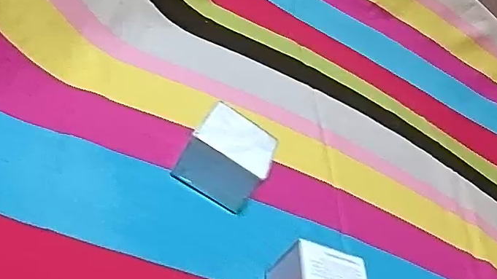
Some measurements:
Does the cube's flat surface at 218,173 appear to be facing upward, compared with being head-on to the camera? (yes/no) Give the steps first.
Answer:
Normal (right, down, forward): [-0.23, 0.50, -0.83]
Result: No.
